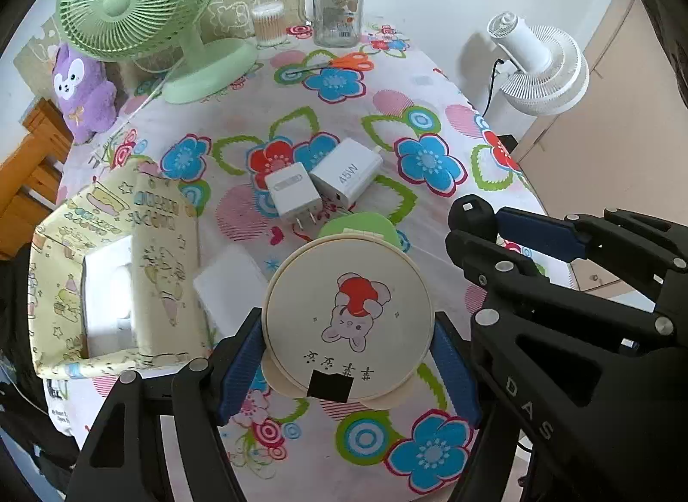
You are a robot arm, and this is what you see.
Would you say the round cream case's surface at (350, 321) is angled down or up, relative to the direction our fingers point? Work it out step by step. Normal (right, down, forward): (0.03, -0.12, -0.99)
Fingers: (0.00, -0.29, 0.96)
Result: up
